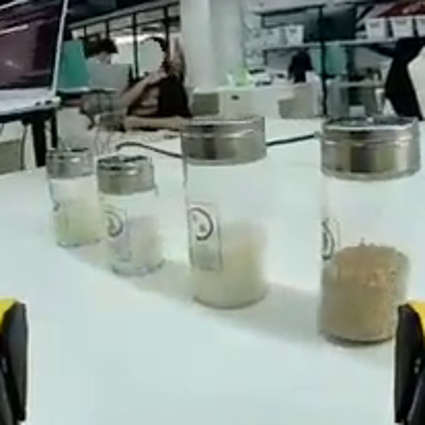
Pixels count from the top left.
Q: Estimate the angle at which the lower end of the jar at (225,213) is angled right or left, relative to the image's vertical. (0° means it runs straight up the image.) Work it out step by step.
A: Ends: lower (227,306); upper (223,119)
Result: right by 1°
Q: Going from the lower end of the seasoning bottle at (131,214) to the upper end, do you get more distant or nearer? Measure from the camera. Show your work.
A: Ends: upper (122,155); lower (140,273)
Axis, lower to upper (right, down, forward): (-0.11, -0.96, -0.25)
Result: nearer
